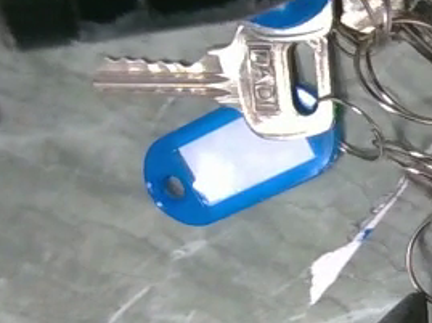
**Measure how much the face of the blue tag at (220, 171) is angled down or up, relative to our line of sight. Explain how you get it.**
Normal (right, down, forward): x=-0.42, y=0.34, z=-0.84
Result: down by 23 degrees

